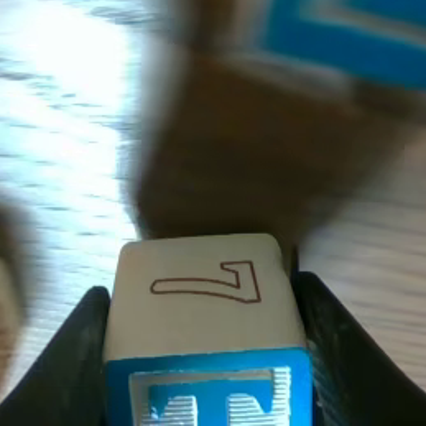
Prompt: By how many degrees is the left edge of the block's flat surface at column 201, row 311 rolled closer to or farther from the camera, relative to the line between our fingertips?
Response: 5 deg farther from the camera.

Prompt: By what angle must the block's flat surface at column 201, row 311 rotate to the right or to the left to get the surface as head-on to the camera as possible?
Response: Turn it 6 deg to the right.

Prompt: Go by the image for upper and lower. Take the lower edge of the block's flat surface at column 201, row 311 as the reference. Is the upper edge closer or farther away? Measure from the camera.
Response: Farther away.

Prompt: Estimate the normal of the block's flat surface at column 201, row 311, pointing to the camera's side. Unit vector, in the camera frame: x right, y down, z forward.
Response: x=-0.06, y=-0.83, z=-0.55

